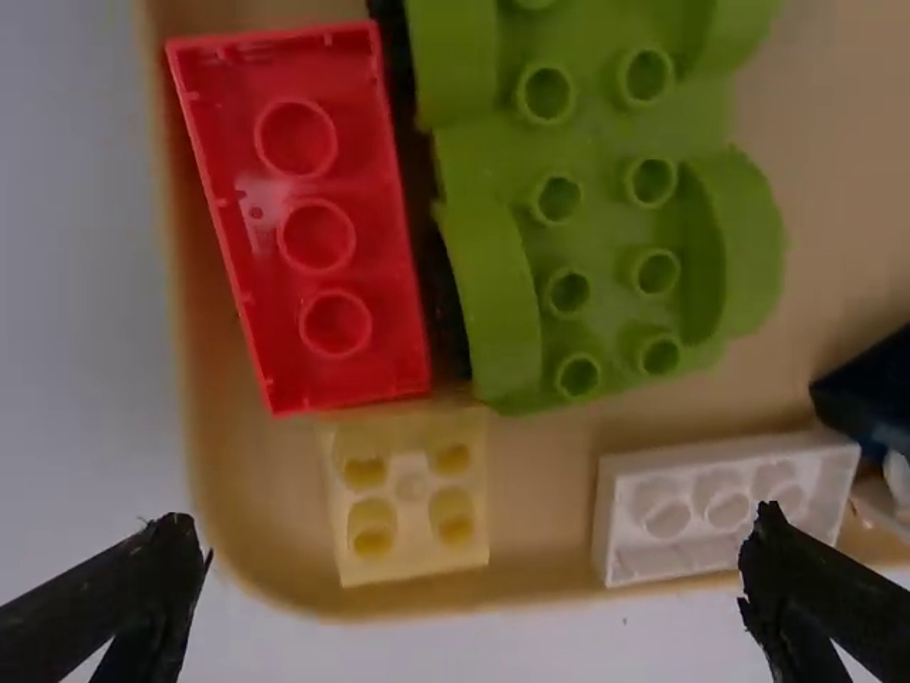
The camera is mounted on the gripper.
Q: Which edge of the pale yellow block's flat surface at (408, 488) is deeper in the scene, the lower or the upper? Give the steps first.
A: Normal (right, down, forward): x=0.17, y=0.34, z=-0.93
Result: the lower edge
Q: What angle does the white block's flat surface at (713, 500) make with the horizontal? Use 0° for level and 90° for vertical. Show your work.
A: Normal (right, down, forward): x=0.14, y=0.28, z=-0.95
Up: x=0.16, y=0.33, z=-0.93
Result: 3°
